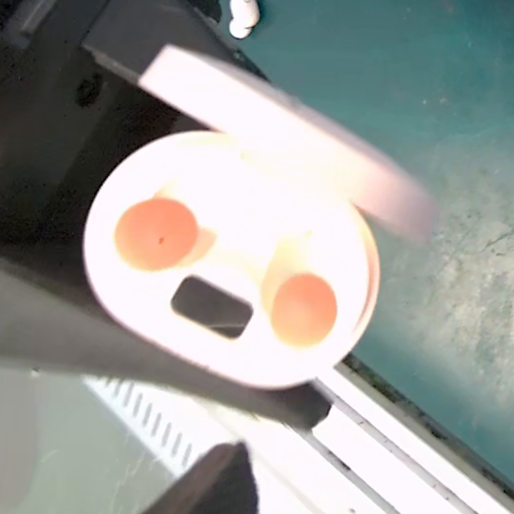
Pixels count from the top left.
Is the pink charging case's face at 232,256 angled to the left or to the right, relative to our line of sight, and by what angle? 8 deg left
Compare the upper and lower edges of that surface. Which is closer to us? upper
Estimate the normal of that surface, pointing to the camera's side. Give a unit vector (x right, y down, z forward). [-0.11, 0.17, -0.98]
